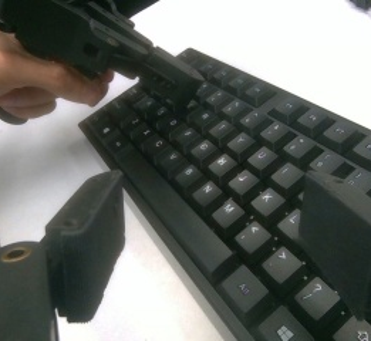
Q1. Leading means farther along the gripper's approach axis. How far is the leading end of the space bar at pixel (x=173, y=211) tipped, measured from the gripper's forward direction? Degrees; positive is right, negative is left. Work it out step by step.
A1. Ends: upper (x=123, y=152); lower (x=226, y=272)
Axis, lower to upper (right, down, forward): x=-0.54, y=-0.51, z=0.67
Fingers: x=-0.01, y=-0.31, z=0.95
Result: -34

